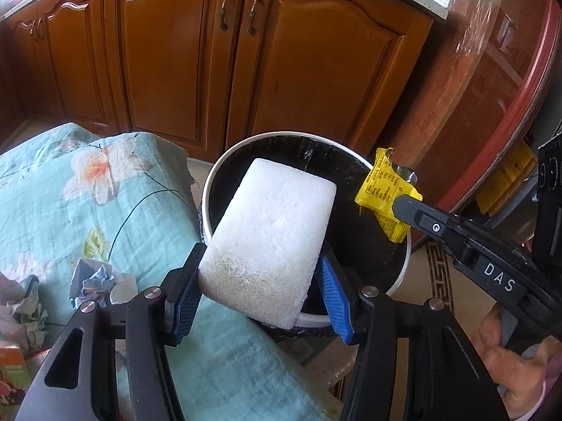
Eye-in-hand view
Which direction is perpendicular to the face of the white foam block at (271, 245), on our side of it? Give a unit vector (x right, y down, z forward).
(0.07, -0.45, -0.89)
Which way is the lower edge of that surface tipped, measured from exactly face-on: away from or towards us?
towards us
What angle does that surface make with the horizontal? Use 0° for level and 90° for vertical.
11°
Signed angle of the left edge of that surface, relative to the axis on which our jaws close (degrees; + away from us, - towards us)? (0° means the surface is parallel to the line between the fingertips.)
1
